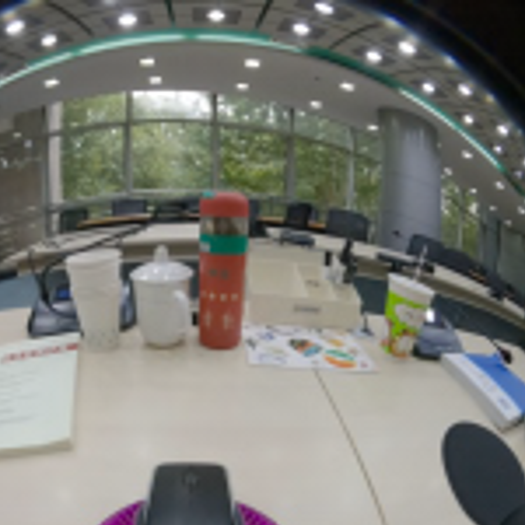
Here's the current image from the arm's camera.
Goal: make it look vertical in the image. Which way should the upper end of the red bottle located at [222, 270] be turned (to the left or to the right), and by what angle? Turn it 1 deg left
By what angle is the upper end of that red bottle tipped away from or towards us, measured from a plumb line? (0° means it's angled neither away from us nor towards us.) 5 deg away
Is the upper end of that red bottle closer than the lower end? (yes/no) Yes
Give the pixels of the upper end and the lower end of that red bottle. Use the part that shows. [224, 193] and [220, 348]
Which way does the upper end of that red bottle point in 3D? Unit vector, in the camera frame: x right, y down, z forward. x=0.07, y=-0.99, z=-0.11
